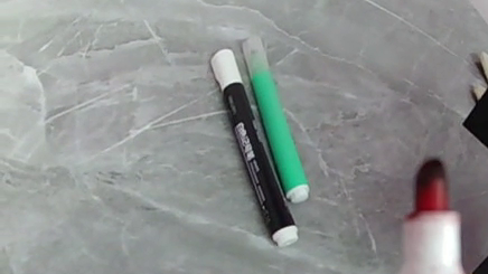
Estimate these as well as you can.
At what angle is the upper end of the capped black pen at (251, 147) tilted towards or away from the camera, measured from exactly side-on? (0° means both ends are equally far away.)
28 degrees away.
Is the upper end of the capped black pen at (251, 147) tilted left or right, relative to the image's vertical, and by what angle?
19 degrees left.
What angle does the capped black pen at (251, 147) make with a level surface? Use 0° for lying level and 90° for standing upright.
0 degrees.
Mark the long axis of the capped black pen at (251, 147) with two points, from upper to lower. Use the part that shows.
(220, 49) and (287, 245)
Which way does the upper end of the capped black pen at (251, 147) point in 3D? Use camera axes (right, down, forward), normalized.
(-0.30, -0.83, 0.48)
